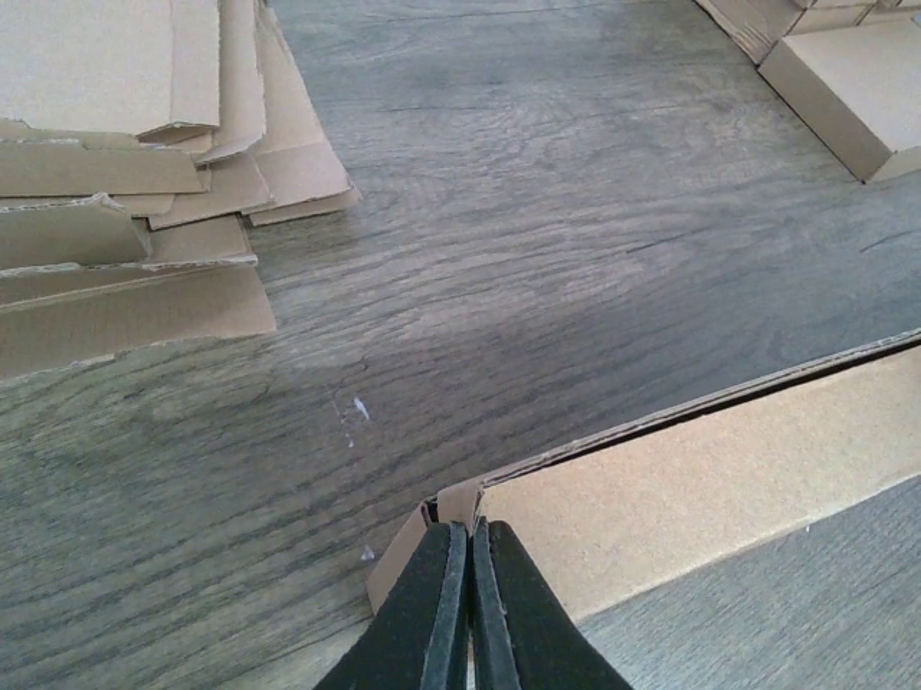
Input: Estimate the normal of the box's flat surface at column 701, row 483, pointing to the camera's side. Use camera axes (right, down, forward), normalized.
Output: [0.26, -0.47, -0.84]
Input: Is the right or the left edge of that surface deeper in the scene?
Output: Right.
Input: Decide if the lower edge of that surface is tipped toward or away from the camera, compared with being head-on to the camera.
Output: Toward.
